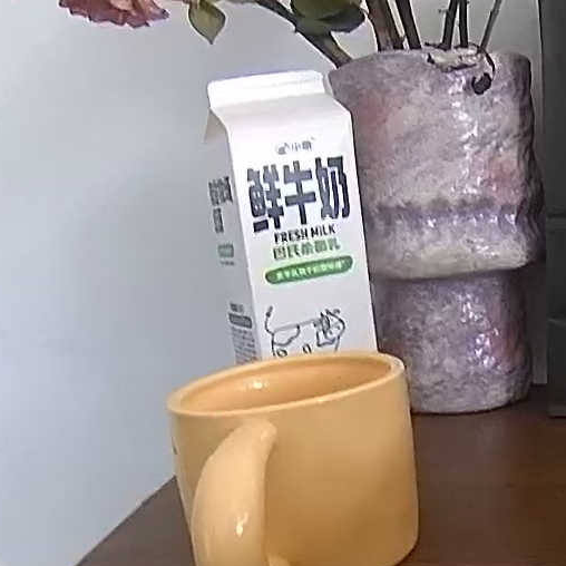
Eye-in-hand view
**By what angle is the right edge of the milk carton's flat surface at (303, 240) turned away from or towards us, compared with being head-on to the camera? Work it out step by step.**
Normal (right, down, forward): [0.29, 0.02, -0.96]
Result: away by 18 degrees

